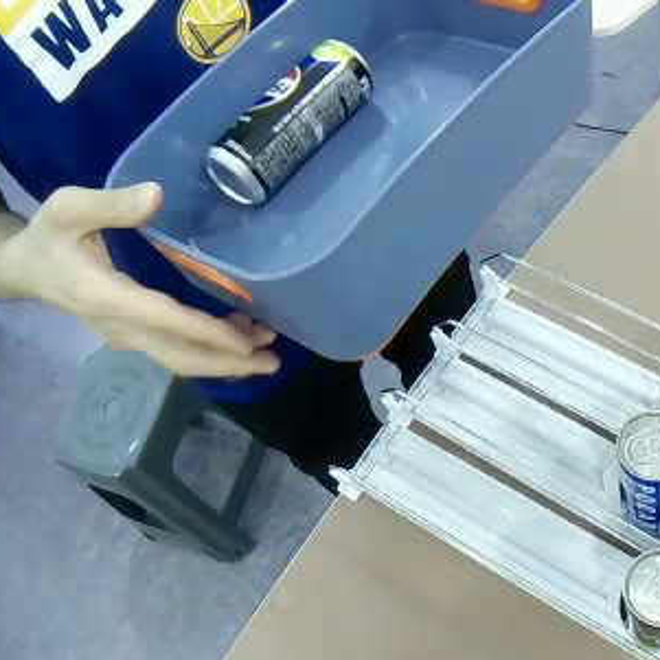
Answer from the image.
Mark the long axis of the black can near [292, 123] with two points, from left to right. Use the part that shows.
[225, 192] and [362, 58]

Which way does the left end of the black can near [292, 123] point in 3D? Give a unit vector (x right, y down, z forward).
(-0.62, 0.76, -0.22)

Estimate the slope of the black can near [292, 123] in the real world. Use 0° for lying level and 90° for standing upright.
1 deg

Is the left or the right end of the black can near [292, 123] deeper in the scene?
Right

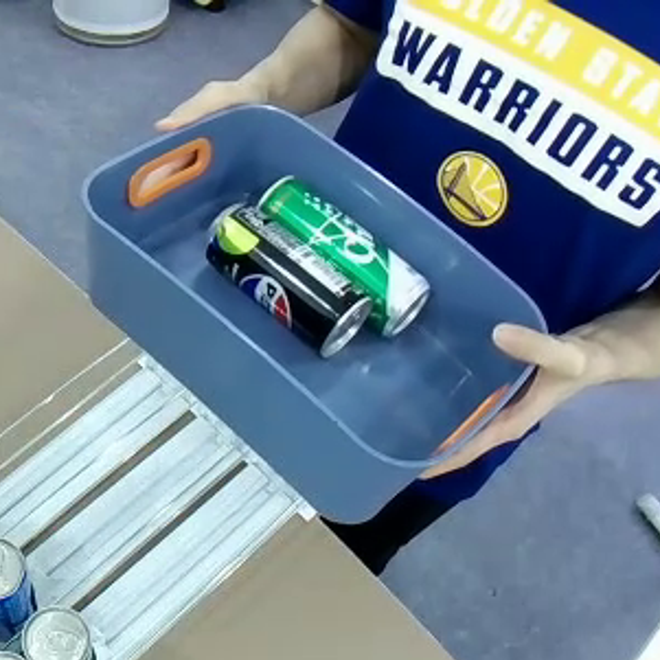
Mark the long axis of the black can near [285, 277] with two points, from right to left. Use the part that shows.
[354, 335] and [215, 222]

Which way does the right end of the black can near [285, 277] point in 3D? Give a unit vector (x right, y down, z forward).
(0.74, 0.64, -0.22)

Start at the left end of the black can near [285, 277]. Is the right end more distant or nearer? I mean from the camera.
Nearer

